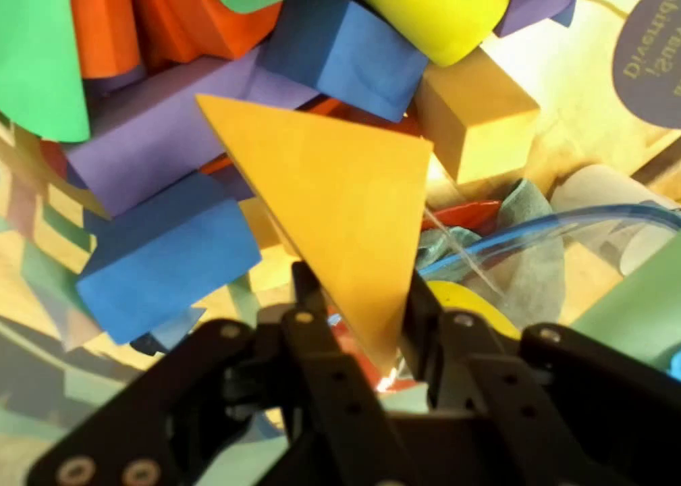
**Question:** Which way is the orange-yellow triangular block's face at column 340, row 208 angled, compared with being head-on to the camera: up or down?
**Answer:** Up.

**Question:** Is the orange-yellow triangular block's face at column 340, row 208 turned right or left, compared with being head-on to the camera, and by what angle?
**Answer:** 13 degrees right.

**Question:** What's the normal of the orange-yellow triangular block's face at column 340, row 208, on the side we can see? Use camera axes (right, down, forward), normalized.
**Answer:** (0.21, -0.23, -0.95)

